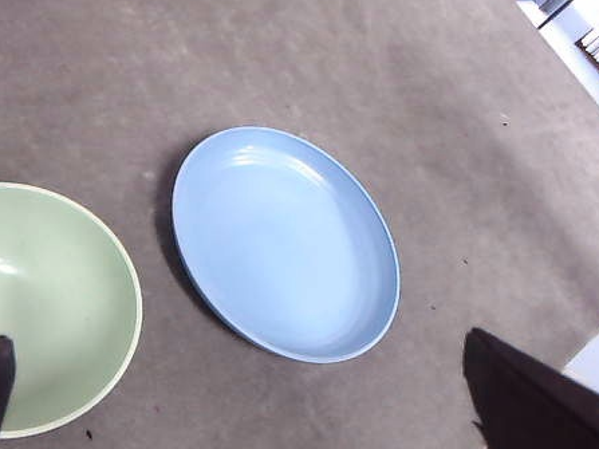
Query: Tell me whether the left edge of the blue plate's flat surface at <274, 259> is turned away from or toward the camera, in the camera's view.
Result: toward
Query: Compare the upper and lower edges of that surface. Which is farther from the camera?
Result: upper
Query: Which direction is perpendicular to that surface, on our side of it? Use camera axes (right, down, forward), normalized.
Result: (0.52, -0.49, -0.70)
